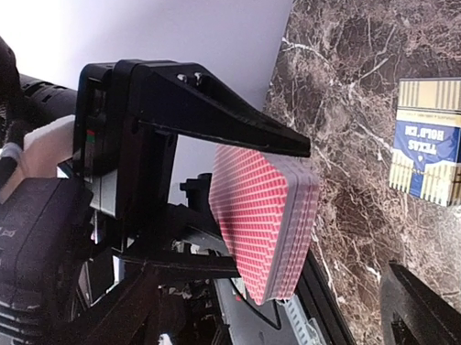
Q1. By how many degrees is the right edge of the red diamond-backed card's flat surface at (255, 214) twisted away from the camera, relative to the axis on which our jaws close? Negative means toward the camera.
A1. -64

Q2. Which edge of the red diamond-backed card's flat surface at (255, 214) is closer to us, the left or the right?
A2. Right

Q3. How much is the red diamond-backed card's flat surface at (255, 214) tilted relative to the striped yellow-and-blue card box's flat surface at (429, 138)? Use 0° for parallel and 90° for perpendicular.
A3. 3 degrees

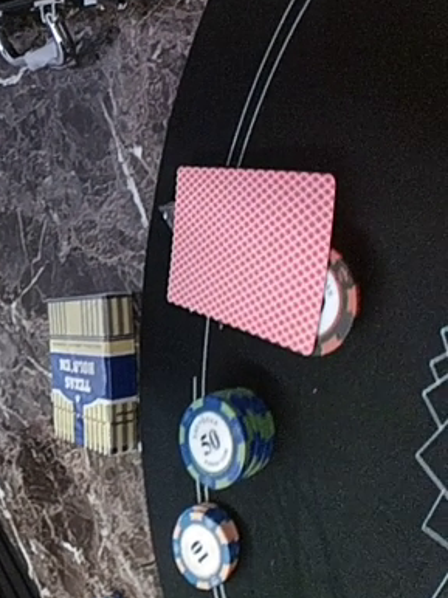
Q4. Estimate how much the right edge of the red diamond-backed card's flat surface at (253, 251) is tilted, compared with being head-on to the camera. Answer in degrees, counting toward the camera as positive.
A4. 41

